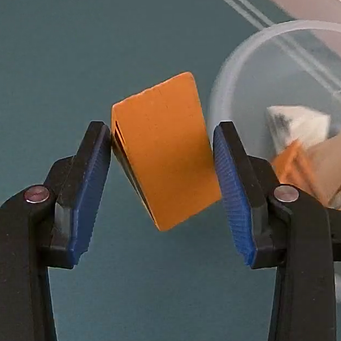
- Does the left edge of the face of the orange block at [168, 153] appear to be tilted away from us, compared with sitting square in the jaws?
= No
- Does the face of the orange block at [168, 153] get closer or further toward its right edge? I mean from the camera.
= Further
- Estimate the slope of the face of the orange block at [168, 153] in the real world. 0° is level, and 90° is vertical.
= 53°
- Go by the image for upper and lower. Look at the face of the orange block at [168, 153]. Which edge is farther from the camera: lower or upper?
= The lower edge
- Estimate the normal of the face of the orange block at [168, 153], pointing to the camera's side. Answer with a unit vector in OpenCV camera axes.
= [0.38, 0.45, -0.80]
